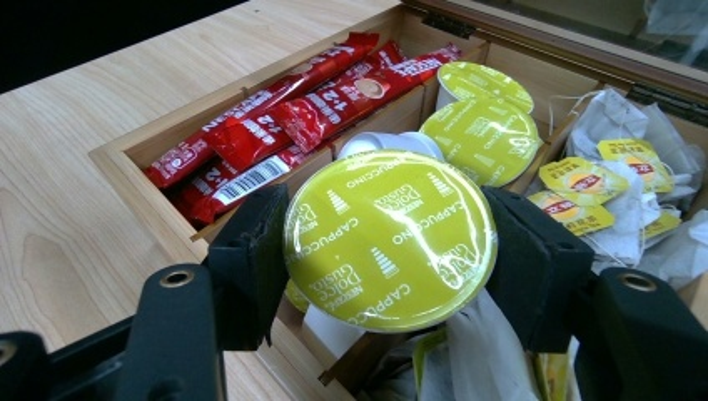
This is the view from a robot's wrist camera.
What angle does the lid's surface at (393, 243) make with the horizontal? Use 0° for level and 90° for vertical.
7 degrees
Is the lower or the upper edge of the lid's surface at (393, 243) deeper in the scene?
The upper edge
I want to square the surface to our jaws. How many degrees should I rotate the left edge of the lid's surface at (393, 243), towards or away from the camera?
Turn it 7 degrees towards the camera
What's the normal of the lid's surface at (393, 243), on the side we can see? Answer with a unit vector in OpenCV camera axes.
[-0.12, -0.59, -0.80]
